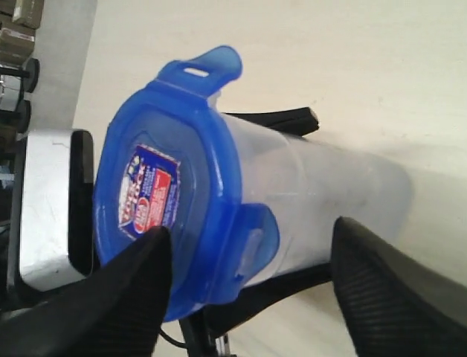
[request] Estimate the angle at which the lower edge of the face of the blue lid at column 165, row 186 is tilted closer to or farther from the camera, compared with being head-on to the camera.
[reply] 0°
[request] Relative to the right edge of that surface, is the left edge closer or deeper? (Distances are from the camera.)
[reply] deeper
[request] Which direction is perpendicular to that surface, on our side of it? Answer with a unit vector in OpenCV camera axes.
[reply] (-0.71, -0.01, -0.70)
